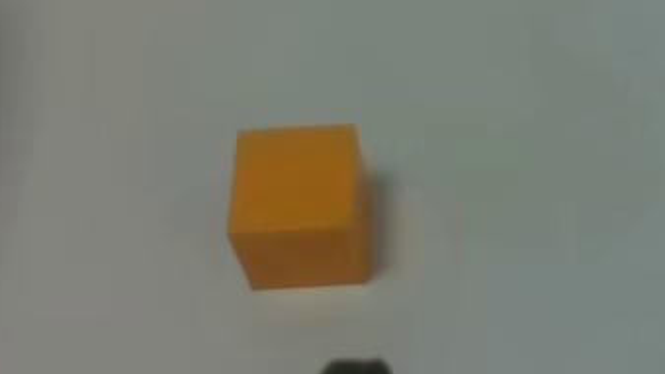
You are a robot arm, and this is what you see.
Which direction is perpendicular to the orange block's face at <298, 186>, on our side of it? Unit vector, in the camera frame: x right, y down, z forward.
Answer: (-0.13, -0.52, -0.84)
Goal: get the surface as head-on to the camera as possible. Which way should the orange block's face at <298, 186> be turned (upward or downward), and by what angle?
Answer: Turn it 32 deg down.
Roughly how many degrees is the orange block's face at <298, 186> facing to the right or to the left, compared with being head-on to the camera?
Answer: 11 deg left.
